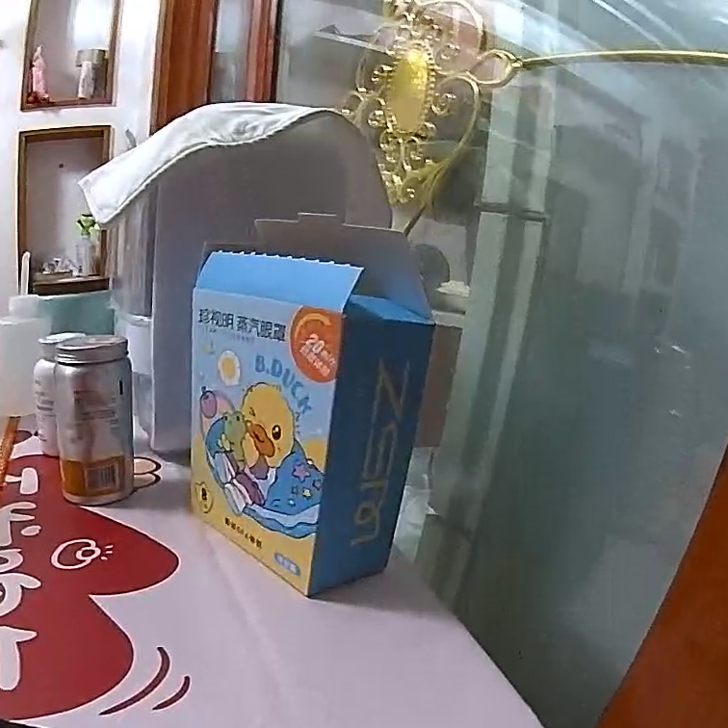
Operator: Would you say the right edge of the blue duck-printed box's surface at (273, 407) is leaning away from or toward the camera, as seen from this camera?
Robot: toward the camera
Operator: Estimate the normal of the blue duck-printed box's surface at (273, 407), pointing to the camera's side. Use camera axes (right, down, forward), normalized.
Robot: x=-0.67, y=0.02, z=-0.74
